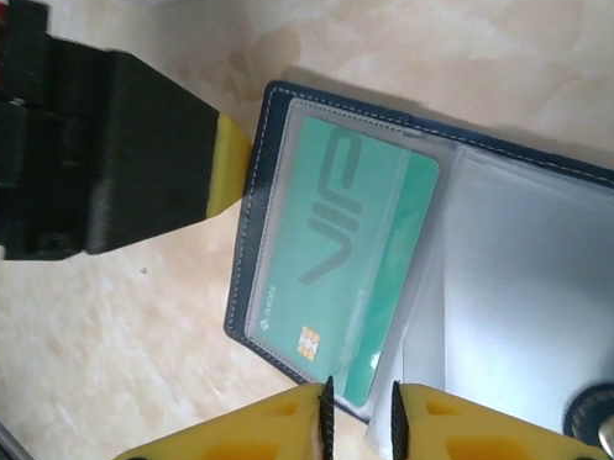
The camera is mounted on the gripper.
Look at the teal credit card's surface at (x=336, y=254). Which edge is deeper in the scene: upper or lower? The lower edge
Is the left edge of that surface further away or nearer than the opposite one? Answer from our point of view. Further away
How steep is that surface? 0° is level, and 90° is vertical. 2°
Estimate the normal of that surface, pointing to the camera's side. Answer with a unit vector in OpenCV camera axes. x=-0.65, y=0.09, z=-0.76
